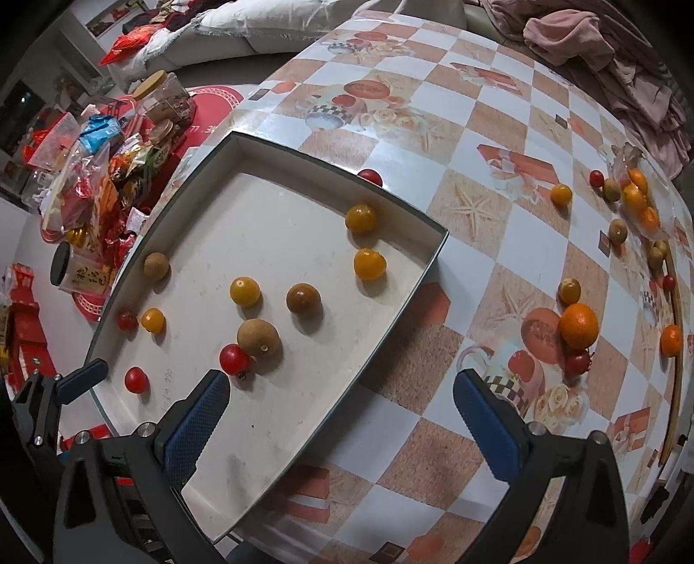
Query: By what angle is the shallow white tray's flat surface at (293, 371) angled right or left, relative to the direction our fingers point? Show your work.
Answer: Normal (right, down, forward): x=-0.09, y=-0.27, z=-0.96
Fingers: x=-0.03, y=-0.20, z=0.98
Result: 7 deg left
